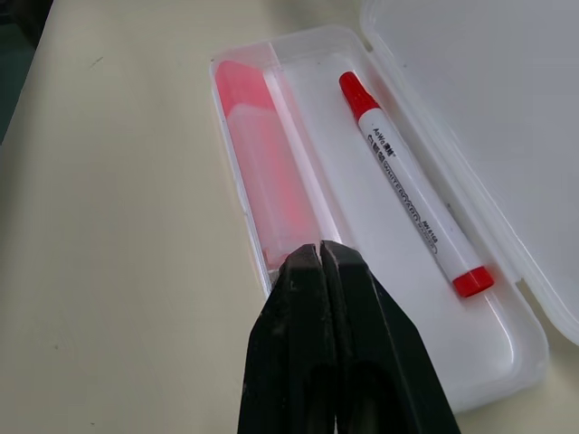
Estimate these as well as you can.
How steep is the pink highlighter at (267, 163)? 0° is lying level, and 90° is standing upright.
4 degrees
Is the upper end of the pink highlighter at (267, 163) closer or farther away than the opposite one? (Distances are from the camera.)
farther away
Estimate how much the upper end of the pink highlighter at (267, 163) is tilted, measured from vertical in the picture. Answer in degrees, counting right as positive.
-18
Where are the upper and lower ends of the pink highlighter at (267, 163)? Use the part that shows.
(232, 58) and (299, 260)
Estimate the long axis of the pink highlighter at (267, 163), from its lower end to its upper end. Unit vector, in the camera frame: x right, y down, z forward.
x=-0.30, y=-0.87, z=0.39
